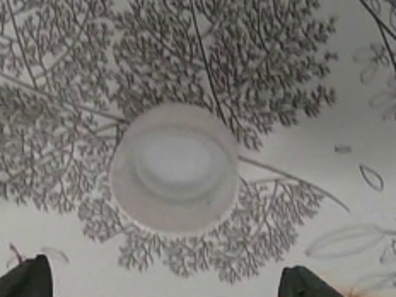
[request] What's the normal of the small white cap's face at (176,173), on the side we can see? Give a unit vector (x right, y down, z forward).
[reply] [-0.05, 0.46, -0.88]
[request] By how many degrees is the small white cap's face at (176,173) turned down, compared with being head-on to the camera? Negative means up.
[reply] 30
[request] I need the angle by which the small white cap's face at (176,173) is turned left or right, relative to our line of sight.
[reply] left by 5 degrees
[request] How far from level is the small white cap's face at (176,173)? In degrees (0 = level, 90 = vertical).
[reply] 0 degrees
